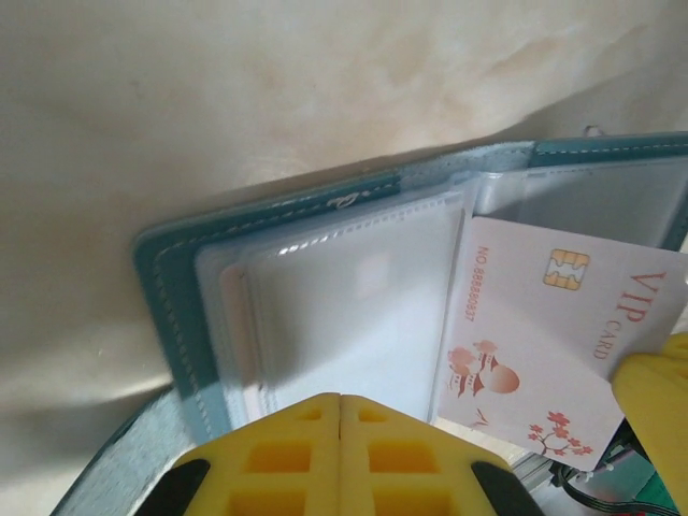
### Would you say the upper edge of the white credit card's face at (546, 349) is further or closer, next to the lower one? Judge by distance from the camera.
Closer.

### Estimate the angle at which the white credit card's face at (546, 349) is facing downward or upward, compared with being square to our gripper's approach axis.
Down by 4 degrees.

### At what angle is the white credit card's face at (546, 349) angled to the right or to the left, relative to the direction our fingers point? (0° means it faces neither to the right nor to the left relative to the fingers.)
Left by 27 degrees.

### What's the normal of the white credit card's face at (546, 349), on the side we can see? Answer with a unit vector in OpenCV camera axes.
(-0.44, 0.44, -0.79)

